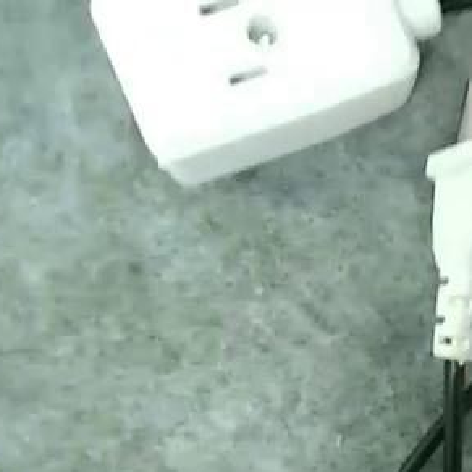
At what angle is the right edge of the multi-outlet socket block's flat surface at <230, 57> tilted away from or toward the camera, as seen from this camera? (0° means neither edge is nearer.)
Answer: toward by 9°
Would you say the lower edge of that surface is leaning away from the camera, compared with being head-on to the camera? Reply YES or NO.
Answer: NO
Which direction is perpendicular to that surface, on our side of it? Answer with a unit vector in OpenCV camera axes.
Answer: [-0.16, -0.18, -0.97]
